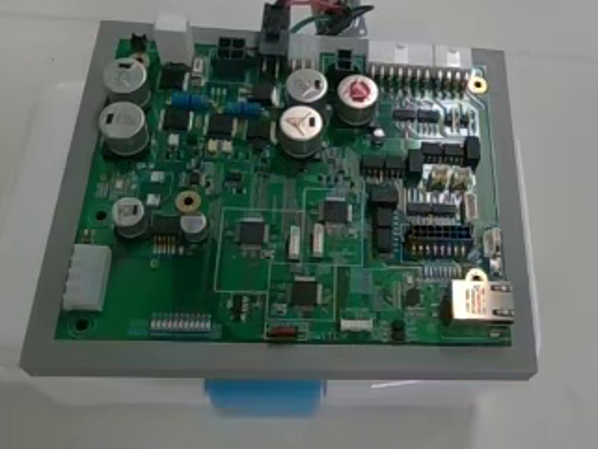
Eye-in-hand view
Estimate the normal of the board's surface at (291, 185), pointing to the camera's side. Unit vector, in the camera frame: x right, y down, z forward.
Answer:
x=-0.01, y=-0.42, z=-0.91
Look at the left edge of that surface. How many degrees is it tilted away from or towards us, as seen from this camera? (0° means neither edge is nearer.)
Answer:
1 deg away from us
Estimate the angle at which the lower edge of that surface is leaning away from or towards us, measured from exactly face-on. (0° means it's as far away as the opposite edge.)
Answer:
28 deg towards us
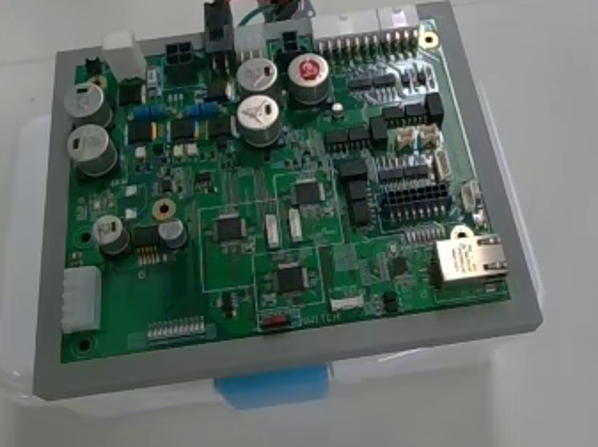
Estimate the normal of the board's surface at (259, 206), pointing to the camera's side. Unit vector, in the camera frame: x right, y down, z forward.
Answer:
x=-0.09, y=-0.40, z=-0.91
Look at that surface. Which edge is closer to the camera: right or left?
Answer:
the right edge
